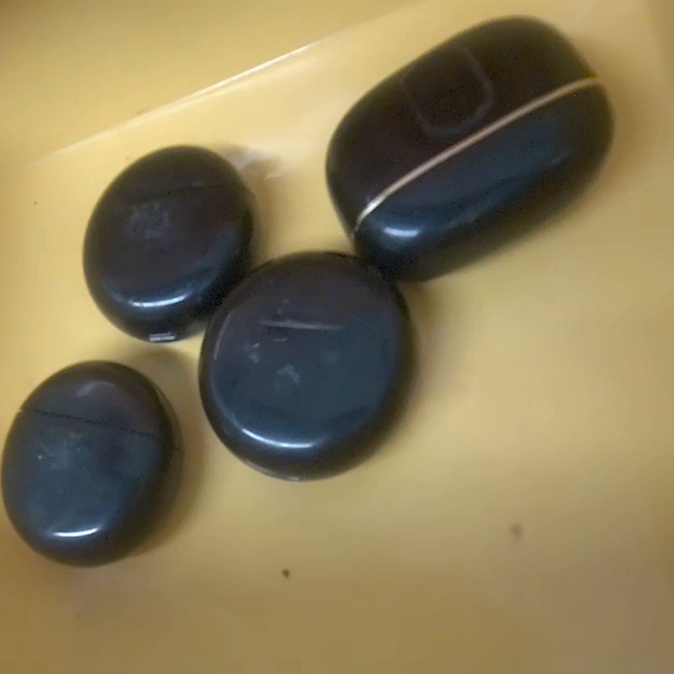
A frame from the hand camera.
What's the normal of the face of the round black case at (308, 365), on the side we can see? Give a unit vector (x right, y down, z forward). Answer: (-0.05, -0.40, -0.92)
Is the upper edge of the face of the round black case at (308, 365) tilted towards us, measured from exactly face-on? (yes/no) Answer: No.
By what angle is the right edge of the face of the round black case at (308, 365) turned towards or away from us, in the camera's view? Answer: 6 deg towards.
